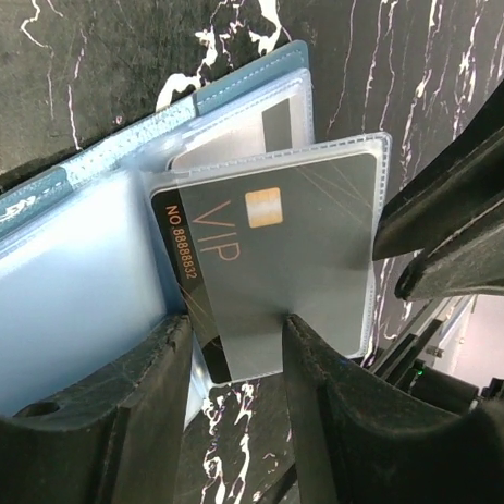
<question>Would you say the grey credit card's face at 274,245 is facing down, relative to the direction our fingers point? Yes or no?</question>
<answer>No.</answer>
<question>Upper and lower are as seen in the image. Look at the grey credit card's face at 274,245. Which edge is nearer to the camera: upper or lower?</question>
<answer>Upper.</answer>
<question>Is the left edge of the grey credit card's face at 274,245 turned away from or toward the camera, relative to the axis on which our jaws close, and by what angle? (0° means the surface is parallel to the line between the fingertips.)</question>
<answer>3° toward.</answer>
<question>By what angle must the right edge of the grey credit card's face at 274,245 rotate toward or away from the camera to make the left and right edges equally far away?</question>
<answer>Turn it 7° toward the camera.</answer>
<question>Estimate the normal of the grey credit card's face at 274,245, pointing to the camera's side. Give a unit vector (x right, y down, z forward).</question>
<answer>[0.06, 0.58, -0.81]</answer>
